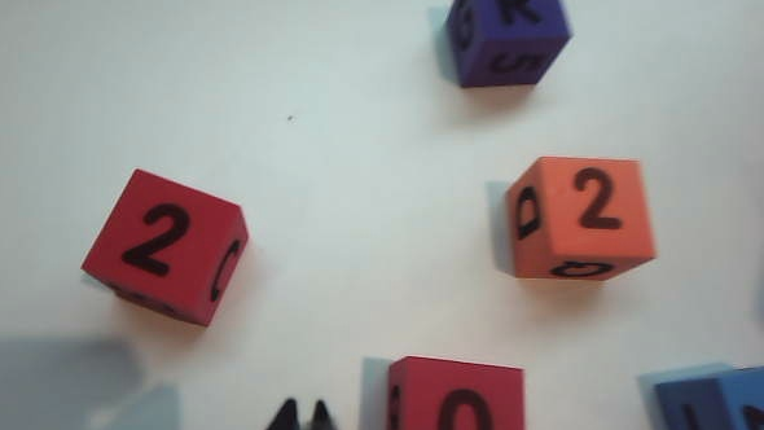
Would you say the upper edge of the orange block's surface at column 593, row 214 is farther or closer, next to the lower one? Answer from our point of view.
Farther
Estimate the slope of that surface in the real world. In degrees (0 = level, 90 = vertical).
1 degree
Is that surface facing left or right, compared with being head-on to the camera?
Right
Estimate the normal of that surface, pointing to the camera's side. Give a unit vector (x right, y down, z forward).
x=0.13, y=-0.33, z=-0.94
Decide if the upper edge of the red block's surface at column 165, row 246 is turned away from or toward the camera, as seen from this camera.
Away
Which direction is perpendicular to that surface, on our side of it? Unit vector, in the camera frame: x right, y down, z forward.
x=0.15, y=-0.32, z=-0.93
